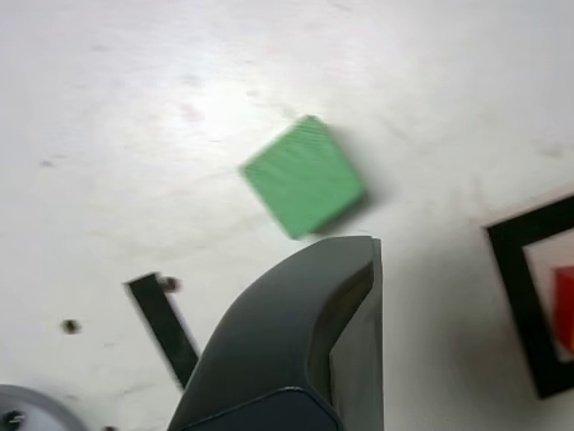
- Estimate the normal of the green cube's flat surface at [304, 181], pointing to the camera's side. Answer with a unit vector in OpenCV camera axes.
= (-0.14, 0.05, -0.99)
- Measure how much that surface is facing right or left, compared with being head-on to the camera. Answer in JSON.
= {"direction": "left", "degrees": 6}
